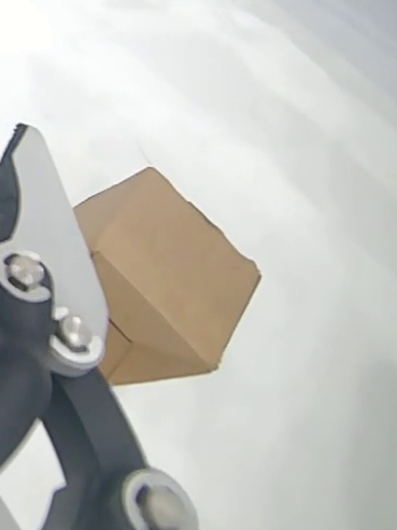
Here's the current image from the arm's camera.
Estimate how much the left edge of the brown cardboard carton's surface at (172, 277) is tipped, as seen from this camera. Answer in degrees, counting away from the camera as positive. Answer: -46
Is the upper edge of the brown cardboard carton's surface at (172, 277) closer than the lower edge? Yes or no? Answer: No.
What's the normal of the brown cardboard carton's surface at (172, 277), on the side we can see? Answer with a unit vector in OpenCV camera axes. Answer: x=0.70, y=-0.34, z=-0.63
